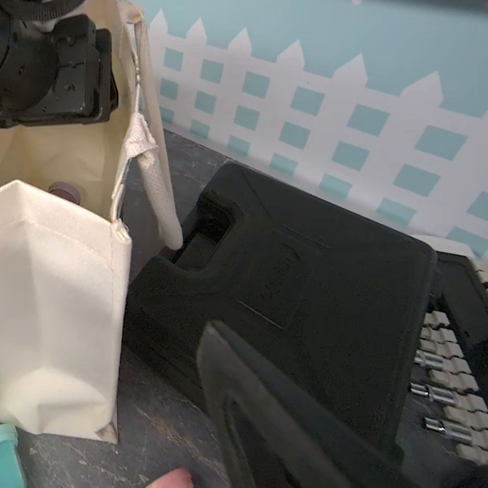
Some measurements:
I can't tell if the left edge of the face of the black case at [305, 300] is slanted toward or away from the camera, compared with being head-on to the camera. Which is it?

toward the camera

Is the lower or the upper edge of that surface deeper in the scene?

the upper edge

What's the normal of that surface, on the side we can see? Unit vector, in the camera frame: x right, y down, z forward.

[0.24, -0.61, -0.75]

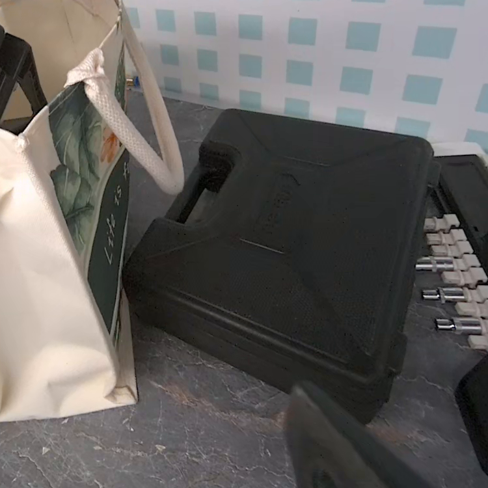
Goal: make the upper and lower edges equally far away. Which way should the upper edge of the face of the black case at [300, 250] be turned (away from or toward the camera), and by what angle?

turn it toward the camera by 38°

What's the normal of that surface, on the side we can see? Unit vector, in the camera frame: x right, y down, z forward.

[0.00, -0.62, -0.78]

